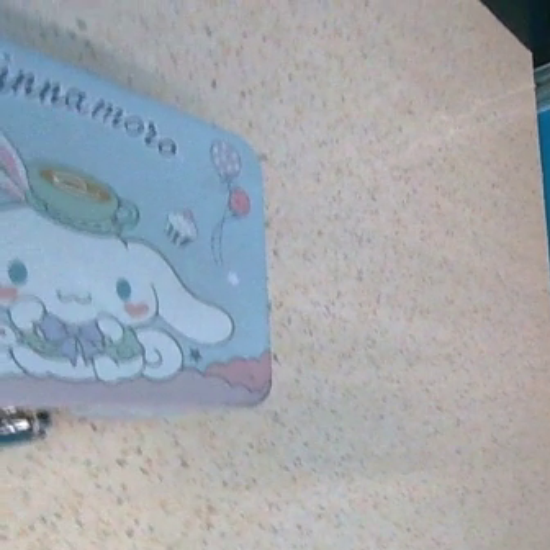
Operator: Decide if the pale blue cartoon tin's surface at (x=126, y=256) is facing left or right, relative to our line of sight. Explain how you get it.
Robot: Normal (right, down, forward): x=0.63, y=-0.22, z=-0.75
Result: right
